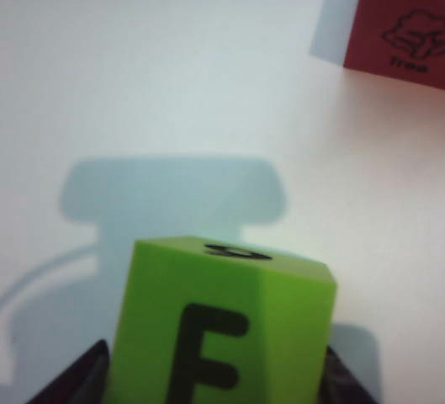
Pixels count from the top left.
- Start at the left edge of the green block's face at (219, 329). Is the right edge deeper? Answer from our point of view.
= nope
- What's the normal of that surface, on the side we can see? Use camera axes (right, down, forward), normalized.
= x=-0.17, y=-0.07, z=-0.98
